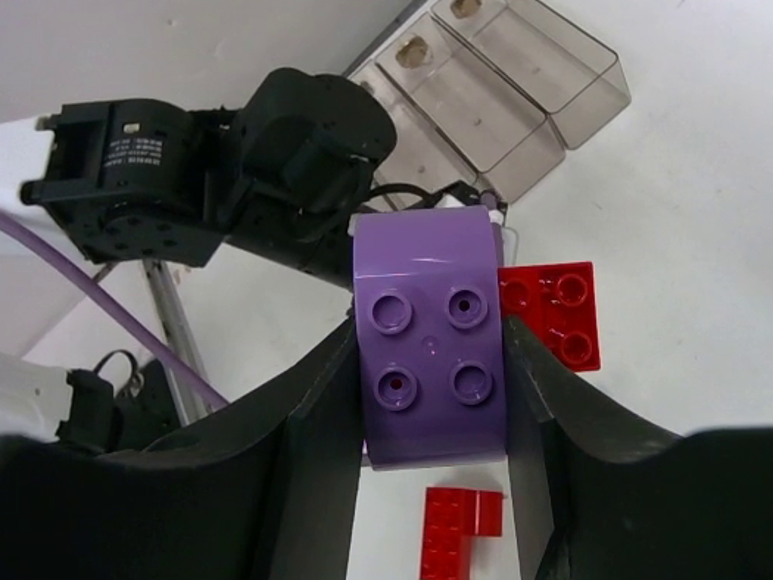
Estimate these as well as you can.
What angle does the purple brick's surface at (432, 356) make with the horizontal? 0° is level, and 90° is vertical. 36°
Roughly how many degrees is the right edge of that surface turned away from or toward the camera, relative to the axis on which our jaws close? 0°
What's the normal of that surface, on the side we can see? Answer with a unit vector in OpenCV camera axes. [-0.12, 0.04, -0.99]
